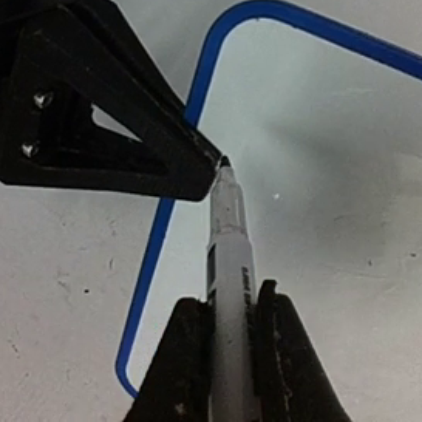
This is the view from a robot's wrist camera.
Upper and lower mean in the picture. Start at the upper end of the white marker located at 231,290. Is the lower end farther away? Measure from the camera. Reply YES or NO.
NO
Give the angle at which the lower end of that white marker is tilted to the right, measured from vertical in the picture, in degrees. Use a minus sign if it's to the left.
1
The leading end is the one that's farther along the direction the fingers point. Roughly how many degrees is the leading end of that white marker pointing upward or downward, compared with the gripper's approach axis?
9 deg down
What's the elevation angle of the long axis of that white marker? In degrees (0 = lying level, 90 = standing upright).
32 deg
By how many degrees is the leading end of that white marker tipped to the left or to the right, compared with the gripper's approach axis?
1 deg left
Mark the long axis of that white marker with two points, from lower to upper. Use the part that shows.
234,421 and 228,158
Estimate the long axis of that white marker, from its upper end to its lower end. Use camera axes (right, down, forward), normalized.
[-0.02, 0.57, -0.82]
